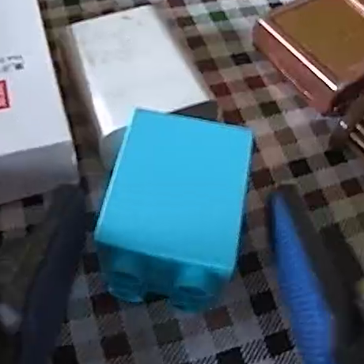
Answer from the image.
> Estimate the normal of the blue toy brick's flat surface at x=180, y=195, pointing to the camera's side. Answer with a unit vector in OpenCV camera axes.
[0.08, -0.47, -0.88]
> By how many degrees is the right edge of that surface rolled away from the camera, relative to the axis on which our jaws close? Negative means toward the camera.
3
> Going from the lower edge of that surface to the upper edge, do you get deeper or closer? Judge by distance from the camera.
Deeper.
